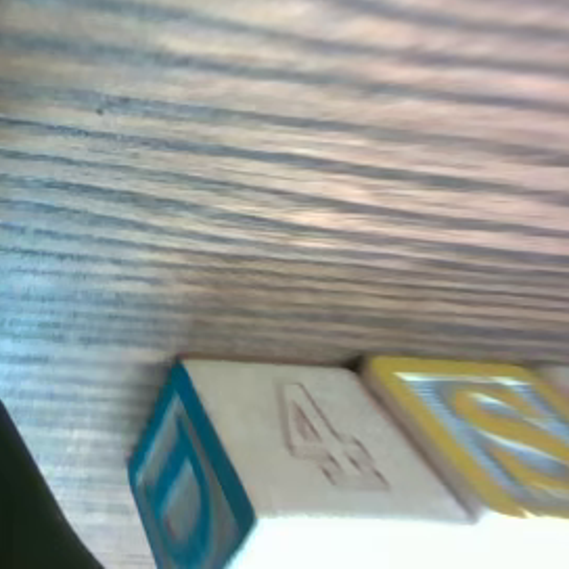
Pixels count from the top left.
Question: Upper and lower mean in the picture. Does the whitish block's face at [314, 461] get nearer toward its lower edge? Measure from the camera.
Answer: Yep

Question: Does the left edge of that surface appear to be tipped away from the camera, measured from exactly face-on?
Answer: Nope

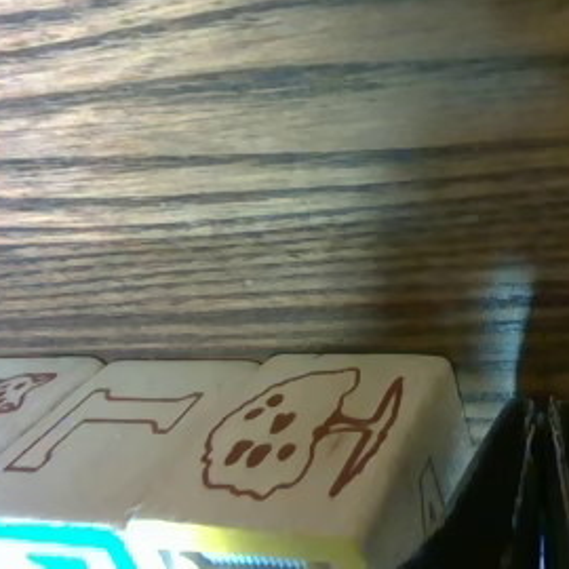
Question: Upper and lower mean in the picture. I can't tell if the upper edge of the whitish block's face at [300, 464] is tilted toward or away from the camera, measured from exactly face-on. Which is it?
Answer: Away from the camera

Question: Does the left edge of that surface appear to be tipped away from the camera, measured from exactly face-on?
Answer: Yep

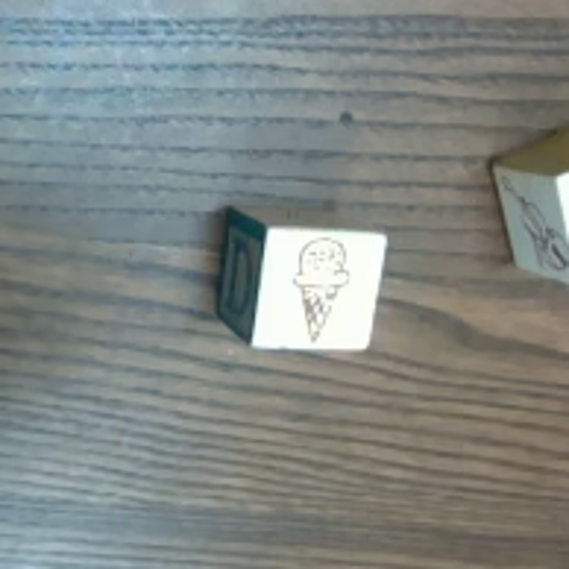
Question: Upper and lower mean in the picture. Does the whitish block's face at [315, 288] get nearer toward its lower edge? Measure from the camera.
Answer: Nope

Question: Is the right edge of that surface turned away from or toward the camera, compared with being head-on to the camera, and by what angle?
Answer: 23 deg away from the camera

